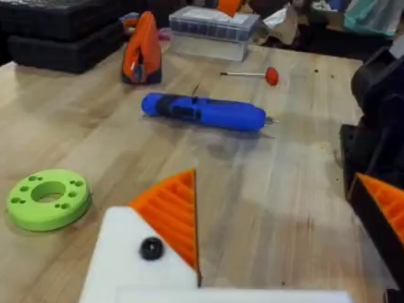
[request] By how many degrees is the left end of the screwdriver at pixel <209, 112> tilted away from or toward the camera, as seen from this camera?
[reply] 12° away from the camera
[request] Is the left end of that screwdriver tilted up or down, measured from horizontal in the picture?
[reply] Up
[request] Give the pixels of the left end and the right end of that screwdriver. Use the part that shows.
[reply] <142, 102> and <276, 122>
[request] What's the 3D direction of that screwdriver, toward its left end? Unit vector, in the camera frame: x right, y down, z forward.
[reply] [-0.96, -0.17, 0.20]
